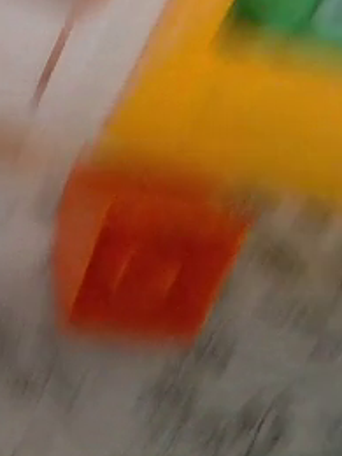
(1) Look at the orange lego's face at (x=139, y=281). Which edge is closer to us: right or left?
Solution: Left
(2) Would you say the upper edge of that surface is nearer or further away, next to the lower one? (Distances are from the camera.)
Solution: Nearer
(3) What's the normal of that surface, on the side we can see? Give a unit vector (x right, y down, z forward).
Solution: x=0.32, y=0.31, z=-0.89
